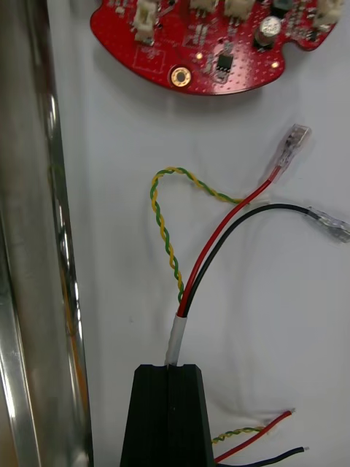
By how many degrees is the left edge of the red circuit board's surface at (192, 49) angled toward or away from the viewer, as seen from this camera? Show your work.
Normal (right, down, forward): (0.01, 0.15, -0.99)
Result: 4° toward the viewer
